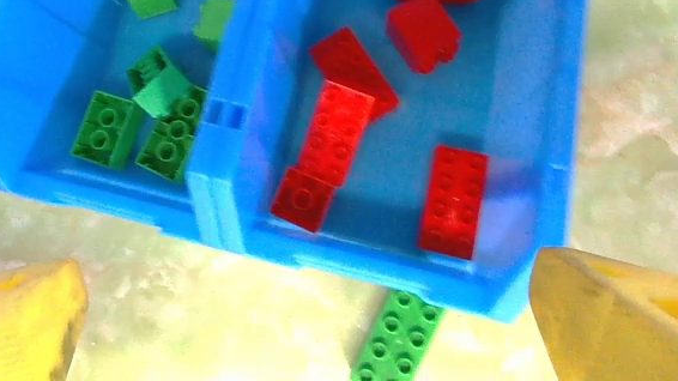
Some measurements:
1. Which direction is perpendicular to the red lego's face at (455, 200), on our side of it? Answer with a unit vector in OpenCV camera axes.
(-0.10, -0.11, -0.99)
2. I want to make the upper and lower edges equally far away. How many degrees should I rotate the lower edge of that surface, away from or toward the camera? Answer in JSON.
{"turn": "away", "degrees": 6}
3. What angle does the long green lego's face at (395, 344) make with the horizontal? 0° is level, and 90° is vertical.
1°.
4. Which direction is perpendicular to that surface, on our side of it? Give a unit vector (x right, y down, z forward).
(-0.06, -0.06, -1.00)
